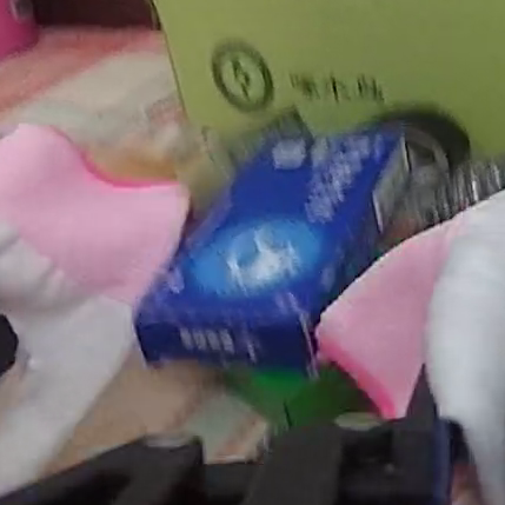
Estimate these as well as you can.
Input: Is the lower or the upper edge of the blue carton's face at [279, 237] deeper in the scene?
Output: upper
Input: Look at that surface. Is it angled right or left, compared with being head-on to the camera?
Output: left
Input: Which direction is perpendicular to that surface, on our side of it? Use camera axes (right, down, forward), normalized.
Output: (-0.27, -0.83, -0.49)
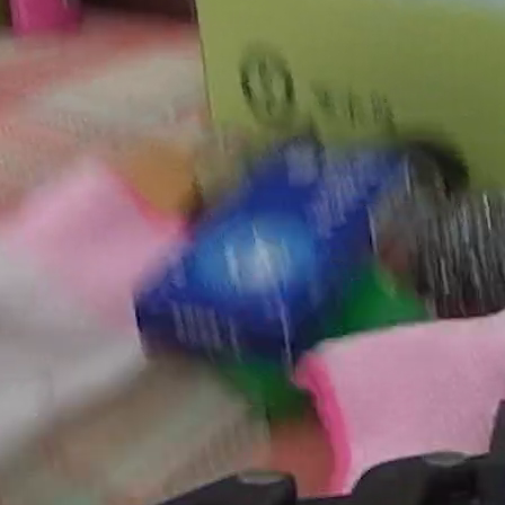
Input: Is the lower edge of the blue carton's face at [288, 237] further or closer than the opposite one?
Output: closer
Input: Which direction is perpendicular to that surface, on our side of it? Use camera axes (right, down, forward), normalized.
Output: (-0.16, -0.85, -0.50)
